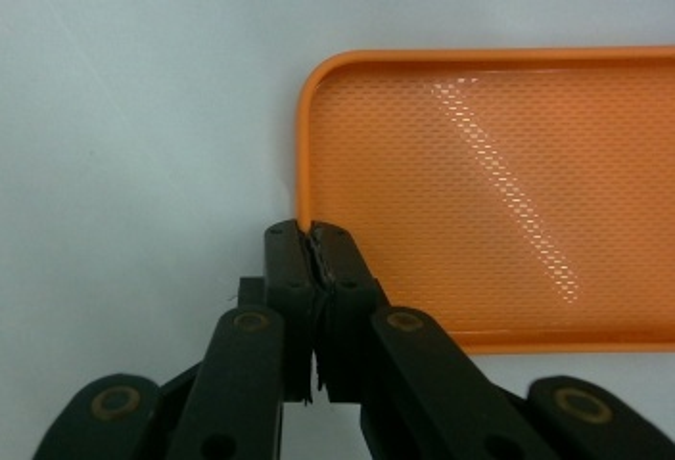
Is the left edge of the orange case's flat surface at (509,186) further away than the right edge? no
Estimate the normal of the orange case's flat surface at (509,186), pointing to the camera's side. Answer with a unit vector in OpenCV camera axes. (0.18, 0.14, -0.97)
